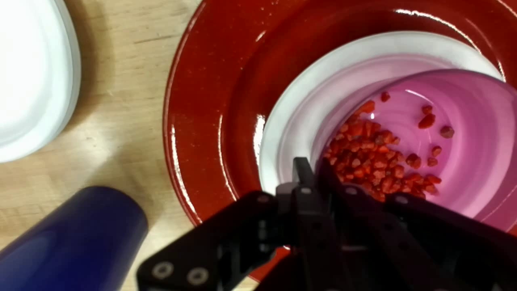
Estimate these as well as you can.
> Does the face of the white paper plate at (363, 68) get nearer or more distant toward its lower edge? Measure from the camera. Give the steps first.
Normal (right, down, forward): (-0.03, 0.48, -0.88)
Result: more distant
